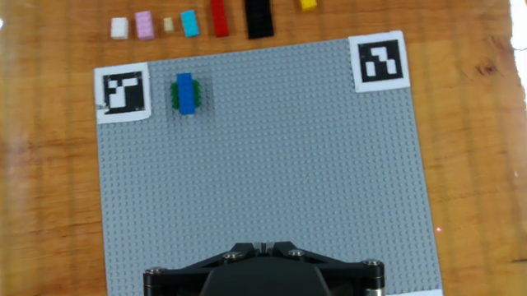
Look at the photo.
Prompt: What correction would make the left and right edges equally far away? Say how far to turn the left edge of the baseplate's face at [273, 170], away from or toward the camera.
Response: Turn it 1° toward the camera.

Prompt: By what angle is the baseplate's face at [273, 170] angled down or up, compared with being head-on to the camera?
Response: 4° up.

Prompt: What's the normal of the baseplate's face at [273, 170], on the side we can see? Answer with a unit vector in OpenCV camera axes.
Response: x=-0.04, y=-0.13, z=-0.99

